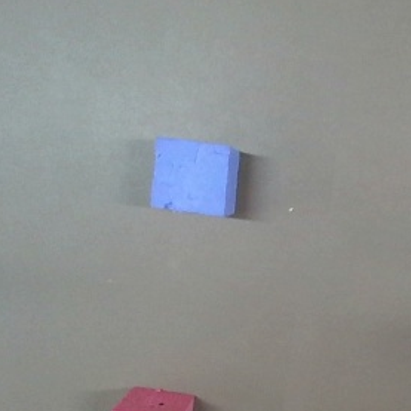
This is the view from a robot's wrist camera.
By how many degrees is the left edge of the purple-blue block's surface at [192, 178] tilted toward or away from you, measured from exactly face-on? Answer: Away from me by 11 deg
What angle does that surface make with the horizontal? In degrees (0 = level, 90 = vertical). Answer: 2 deg
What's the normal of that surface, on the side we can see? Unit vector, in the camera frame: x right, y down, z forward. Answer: x=-0.17, y=0.02, z=-0.99
